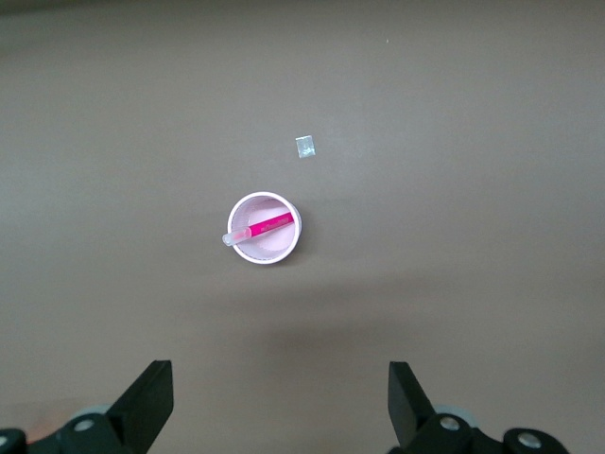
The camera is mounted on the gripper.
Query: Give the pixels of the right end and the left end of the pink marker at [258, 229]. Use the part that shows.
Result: [292, 216] and [223, 242]
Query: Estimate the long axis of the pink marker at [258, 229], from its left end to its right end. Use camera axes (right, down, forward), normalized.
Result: (0.63, -0.26, 0.74)
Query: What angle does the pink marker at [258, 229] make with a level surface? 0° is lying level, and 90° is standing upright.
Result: 52 degrees.
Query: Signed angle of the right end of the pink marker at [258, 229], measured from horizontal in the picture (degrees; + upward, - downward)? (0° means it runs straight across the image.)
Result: 20
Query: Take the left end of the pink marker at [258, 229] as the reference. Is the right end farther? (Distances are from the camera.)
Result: Yep.
